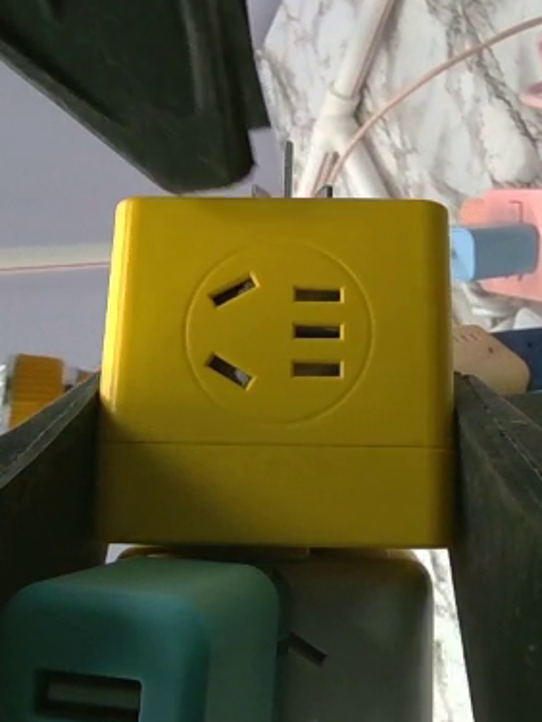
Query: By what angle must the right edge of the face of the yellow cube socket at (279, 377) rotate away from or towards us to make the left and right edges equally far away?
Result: turn it away from us by 4°
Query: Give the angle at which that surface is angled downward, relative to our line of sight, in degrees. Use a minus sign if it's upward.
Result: -9
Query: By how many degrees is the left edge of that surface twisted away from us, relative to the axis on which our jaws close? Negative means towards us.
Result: 0
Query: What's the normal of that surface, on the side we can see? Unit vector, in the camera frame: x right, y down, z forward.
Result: [-0.07, -0.18, -0.98]
